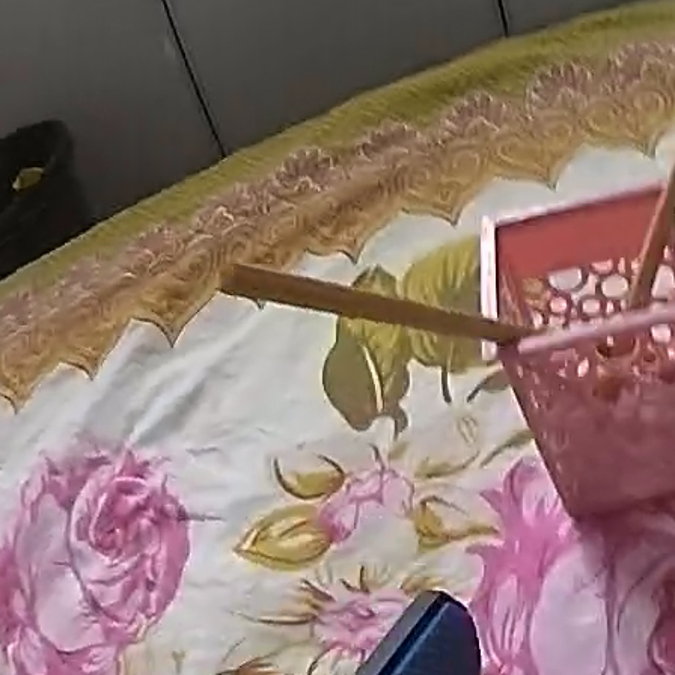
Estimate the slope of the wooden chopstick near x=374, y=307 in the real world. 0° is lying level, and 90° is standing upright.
49 deg
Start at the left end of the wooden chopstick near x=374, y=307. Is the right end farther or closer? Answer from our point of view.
farther
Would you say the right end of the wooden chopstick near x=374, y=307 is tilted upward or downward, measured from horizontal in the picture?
down
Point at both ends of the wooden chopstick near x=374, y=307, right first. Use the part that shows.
x=527, y=337 and x=223, y=276
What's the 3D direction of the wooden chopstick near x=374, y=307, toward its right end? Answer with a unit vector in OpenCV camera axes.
x=0.77, y=0.12, z=0.63
